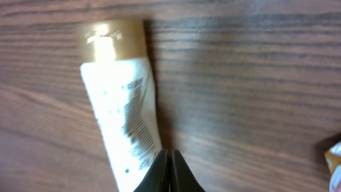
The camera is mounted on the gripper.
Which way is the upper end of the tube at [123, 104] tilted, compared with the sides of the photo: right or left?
Left.
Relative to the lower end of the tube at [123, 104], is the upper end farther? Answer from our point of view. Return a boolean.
False
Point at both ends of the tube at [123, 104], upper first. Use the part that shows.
[107, 20] and [140, 188]
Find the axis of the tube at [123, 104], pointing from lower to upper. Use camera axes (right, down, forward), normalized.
[-0.10, -0.95, -0.30]
